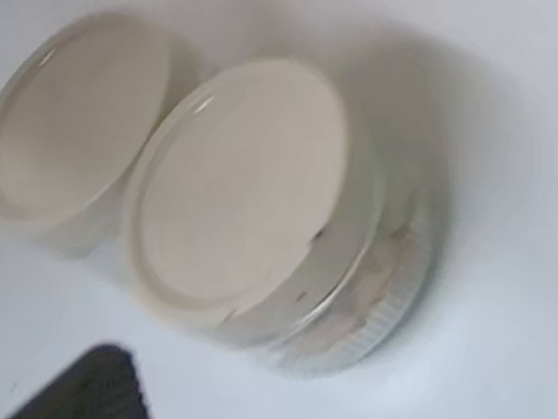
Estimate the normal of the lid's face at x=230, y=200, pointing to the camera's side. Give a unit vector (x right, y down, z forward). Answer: x=-0.55, y=-0.36, z=-0.75
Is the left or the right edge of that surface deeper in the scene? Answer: Left.
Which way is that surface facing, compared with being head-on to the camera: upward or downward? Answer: Up.
